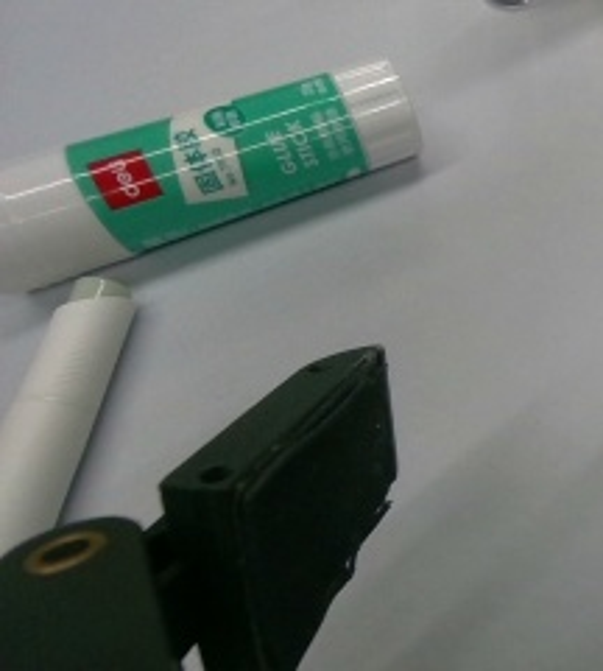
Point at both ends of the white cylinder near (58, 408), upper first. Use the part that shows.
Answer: (101, 280) and (8, 552)
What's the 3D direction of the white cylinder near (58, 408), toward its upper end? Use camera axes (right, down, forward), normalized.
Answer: [0.13, -0.90, 0.42]
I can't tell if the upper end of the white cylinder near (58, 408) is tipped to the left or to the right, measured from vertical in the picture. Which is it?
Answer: right
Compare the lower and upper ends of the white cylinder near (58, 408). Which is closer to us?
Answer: lower
